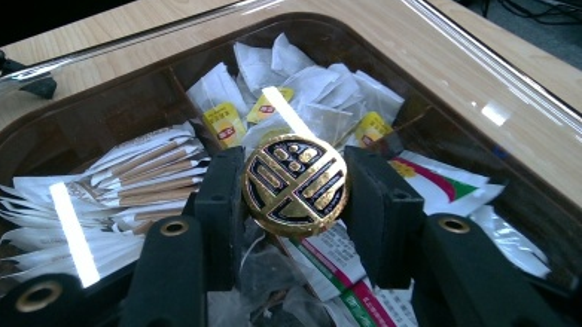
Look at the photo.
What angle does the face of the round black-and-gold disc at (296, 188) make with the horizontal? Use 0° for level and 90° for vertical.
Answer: 2 degrees
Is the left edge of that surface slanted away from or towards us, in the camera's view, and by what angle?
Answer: towards by 3 degrees
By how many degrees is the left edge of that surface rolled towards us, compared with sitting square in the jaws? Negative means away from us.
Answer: -3
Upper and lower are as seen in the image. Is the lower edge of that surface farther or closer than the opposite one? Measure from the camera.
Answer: closer
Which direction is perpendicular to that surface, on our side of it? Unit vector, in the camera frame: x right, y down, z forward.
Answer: [0.02, -0.50, -0.86]
